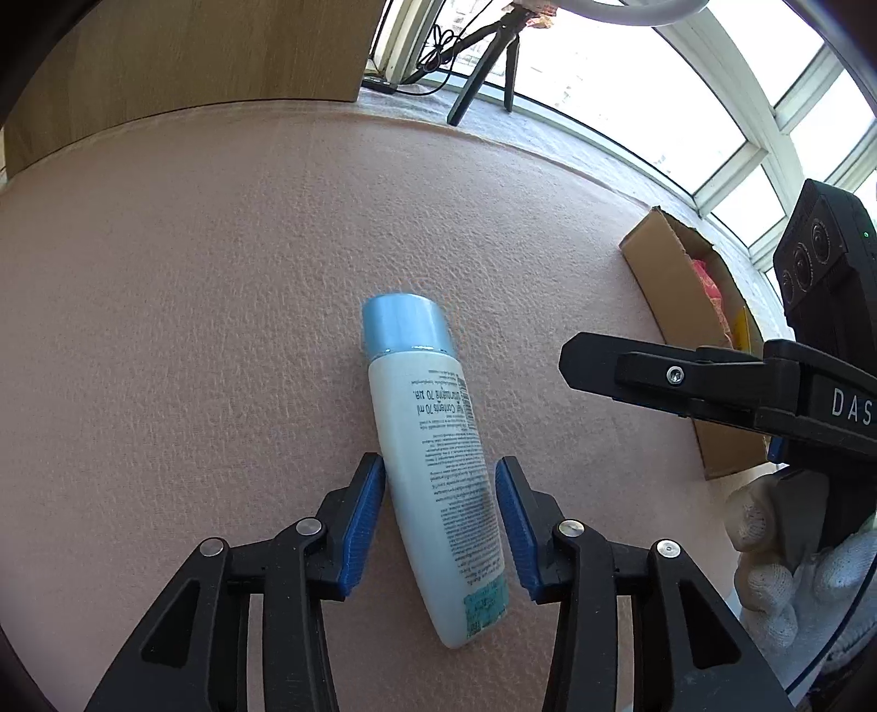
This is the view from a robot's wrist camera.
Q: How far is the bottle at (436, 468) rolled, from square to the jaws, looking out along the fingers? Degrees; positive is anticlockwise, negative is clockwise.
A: 15
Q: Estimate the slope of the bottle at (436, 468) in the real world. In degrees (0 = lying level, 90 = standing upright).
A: 3 deg.
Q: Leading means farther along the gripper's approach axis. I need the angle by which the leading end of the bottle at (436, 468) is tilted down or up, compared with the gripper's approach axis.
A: 56 deg up.
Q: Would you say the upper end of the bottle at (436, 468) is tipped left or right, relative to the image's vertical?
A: Left.
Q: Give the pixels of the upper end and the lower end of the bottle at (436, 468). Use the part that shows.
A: (398, 291) and (479, 642)
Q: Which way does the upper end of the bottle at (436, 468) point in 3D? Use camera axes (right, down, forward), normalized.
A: x=-0.22, y=-0.91, z=0.35
